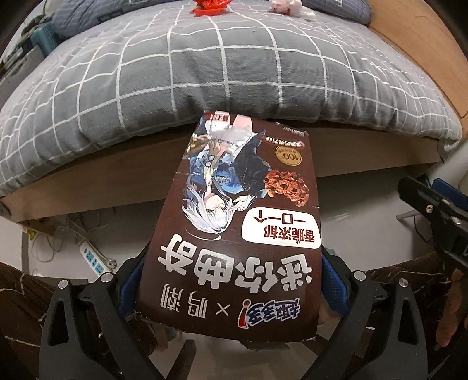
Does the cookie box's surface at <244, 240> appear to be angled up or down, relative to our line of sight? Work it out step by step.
Normal (right, down, forward): [0.09, -0.53, -0.85]
Result: Up
